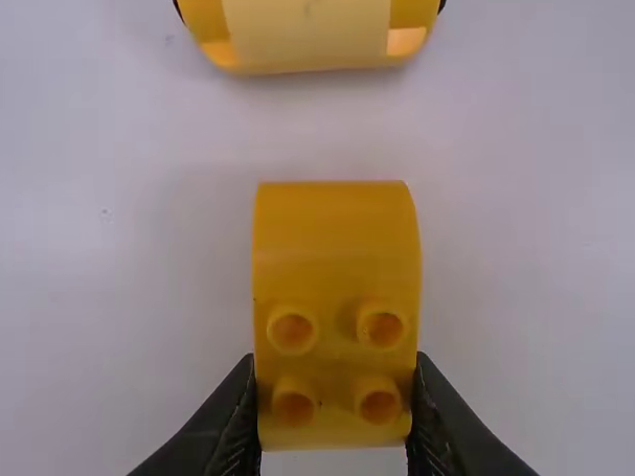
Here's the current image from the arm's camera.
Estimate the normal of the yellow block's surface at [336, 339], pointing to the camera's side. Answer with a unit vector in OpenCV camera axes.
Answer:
(0.01, 0.21, -0.98)
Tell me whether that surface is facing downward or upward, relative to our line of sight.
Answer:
down
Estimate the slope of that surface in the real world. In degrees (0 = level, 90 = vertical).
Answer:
5°
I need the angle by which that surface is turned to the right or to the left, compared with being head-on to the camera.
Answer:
3° right
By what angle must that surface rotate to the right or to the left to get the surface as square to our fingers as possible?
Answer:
turn it 2° left
